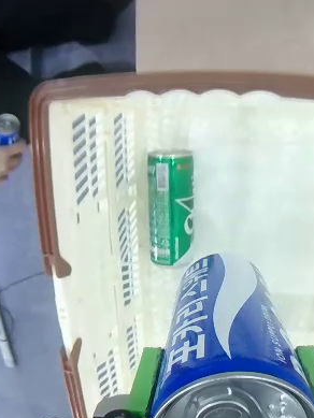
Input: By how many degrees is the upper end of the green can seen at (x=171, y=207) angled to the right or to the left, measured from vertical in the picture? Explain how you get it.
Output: Ends: upper (x=171, y=149); lower (x=171, y=265)
Result: 0°
